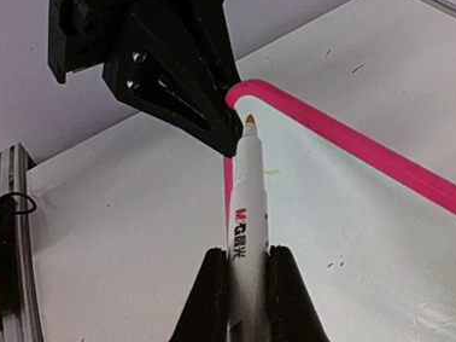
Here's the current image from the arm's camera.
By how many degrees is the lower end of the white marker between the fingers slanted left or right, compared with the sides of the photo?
Left by 1 deg
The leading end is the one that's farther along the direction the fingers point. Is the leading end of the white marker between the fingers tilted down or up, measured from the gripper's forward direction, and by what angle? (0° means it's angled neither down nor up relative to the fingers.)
Down by 2 deg
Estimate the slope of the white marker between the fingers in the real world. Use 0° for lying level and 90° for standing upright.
11 deg
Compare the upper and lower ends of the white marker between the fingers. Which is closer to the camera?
Lower
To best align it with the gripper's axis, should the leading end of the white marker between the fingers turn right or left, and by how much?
Turn it left by 1 deg
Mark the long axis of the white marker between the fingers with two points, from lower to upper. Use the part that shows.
(x=246, y=341) and (x=250, y=115)
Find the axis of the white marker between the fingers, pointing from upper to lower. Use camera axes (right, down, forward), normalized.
(-0.05, 0.65, -0.76)
